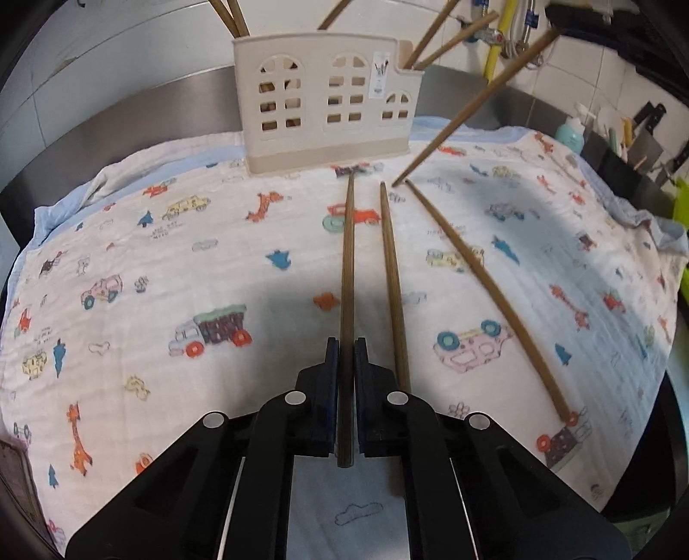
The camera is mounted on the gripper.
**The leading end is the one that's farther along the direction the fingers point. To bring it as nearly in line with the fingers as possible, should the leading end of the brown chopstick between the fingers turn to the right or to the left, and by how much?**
Turn it 1 degree to the left.

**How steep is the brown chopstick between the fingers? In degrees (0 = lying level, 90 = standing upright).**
2 degrees.

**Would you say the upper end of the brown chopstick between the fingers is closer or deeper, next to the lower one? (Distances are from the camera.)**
Deeper.

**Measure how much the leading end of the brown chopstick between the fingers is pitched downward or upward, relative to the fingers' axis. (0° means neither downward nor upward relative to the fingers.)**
34 degrees upward.

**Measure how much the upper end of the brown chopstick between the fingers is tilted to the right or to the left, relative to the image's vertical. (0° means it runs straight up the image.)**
1 degree to the right.

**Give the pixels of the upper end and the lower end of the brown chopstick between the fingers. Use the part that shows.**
(350, 172) and (344, 467)

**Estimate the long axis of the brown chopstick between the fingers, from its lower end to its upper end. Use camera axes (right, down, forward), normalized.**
(0.02, -0.76, 0.65)

